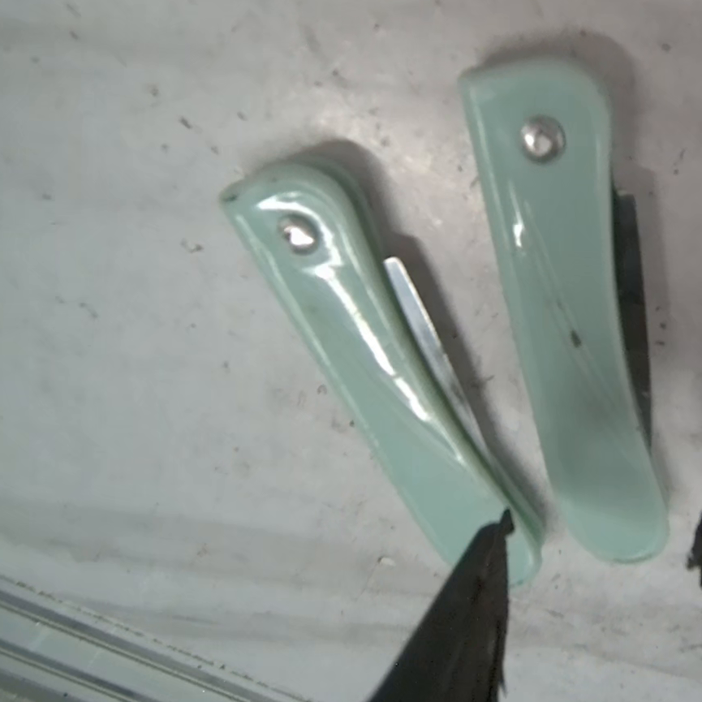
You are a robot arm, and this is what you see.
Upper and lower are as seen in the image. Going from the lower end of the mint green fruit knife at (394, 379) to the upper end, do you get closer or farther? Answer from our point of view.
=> Closer
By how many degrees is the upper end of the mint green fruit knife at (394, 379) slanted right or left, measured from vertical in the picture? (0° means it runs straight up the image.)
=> Left by 29°
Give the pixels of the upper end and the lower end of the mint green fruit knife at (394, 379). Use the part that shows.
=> (274, 164) and (514, 592)
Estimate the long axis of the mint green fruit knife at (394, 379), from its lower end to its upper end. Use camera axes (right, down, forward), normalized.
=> x=-0.48, y=-0.81, z=-0.33
